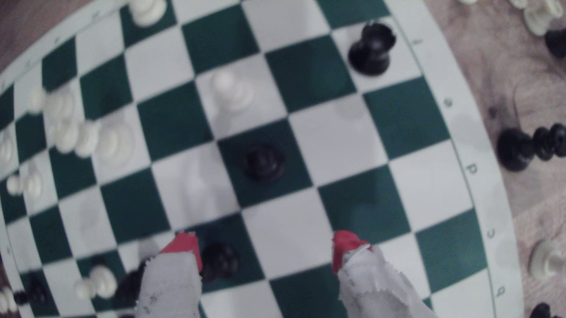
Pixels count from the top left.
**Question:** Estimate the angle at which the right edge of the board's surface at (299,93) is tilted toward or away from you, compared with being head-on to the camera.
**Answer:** 1 degree toward

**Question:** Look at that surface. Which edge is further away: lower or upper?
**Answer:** upper

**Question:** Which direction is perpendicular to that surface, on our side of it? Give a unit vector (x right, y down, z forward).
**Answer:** x=-0.06, y=-0.10, z=-0.99

